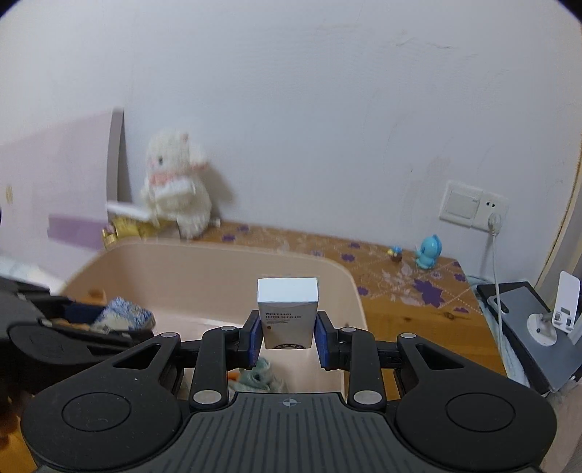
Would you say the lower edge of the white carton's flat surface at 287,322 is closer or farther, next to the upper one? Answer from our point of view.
farther
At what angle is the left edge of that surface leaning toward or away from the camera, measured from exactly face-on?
2 degrees toward
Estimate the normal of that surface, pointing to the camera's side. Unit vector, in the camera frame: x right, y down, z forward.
x=0.03, y=0.56, z=-0.83
